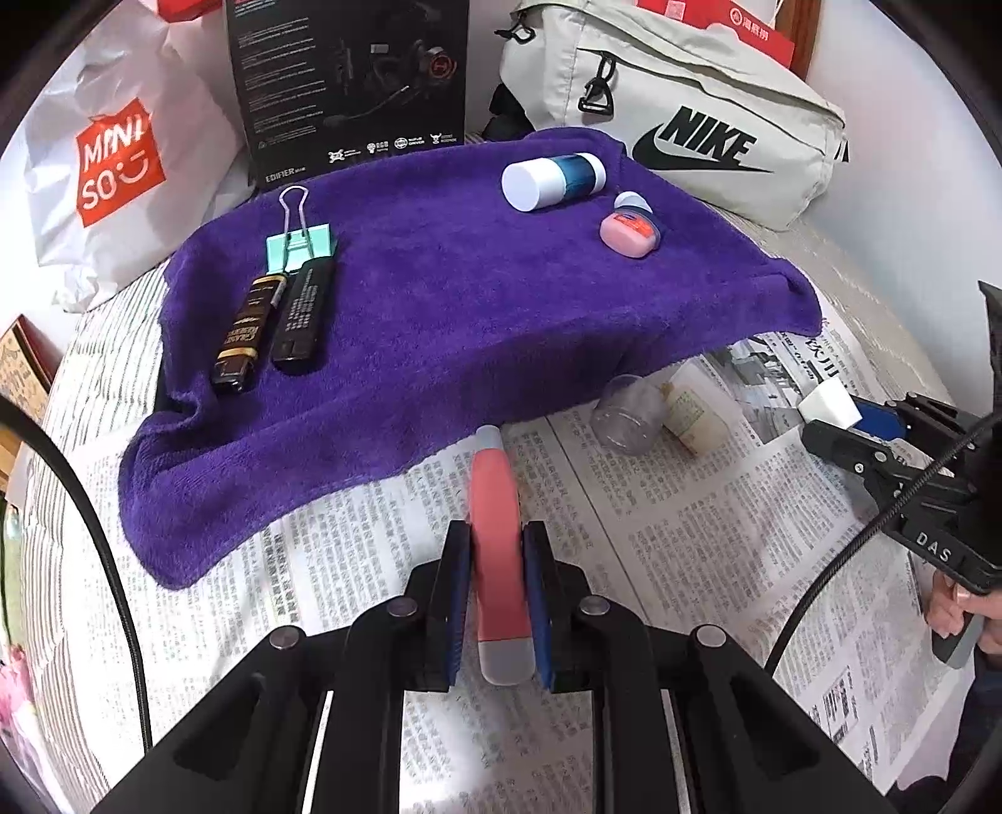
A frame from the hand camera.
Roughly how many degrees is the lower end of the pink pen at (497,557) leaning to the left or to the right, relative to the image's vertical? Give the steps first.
Ends: lower (508,685); upper (485,426)
Result: 5 degrees to the right.

